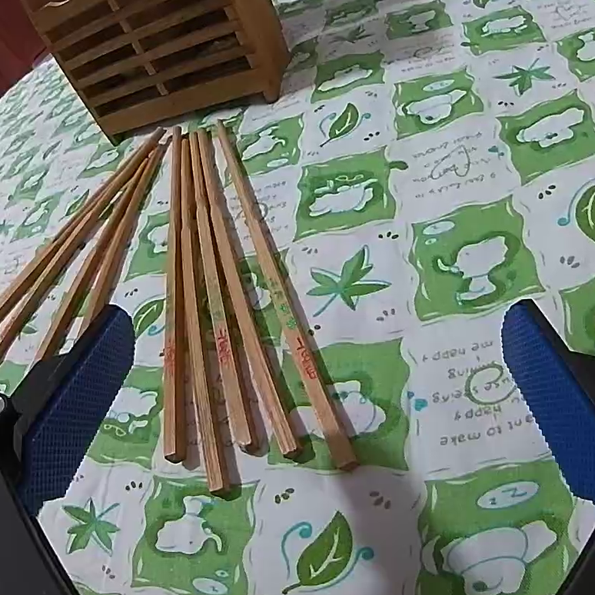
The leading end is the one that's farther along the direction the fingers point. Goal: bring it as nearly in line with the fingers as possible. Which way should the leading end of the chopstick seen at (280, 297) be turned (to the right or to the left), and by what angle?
Turn it right by 20 deg
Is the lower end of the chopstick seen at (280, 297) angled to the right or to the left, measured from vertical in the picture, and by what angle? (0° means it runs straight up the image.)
Right by 20 deg
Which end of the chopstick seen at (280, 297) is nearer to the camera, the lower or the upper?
Lower
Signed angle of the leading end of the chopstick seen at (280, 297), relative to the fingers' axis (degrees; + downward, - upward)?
-21
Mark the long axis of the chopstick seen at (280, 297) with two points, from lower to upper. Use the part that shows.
(347, 469) and (221, 121)
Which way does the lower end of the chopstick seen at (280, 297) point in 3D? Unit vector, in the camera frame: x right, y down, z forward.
(0.28, 0.73, -0.62)
